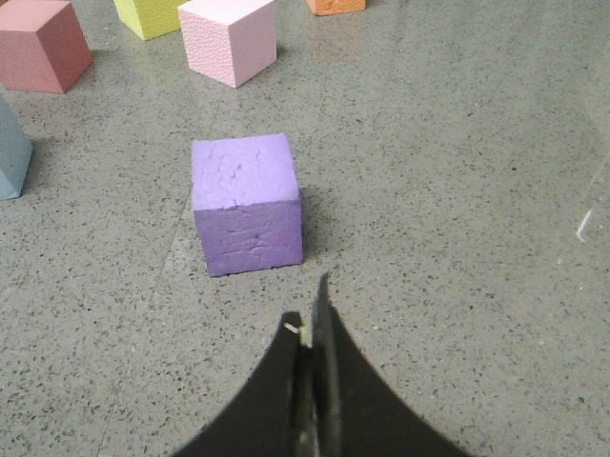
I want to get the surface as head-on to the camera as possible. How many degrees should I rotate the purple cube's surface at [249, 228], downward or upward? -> Turn it 46° up
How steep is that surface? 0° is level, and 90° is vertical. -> 89°
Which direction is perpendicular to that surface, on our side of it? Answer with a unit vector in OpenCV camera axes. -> [0.17, 0.72, -0.67]
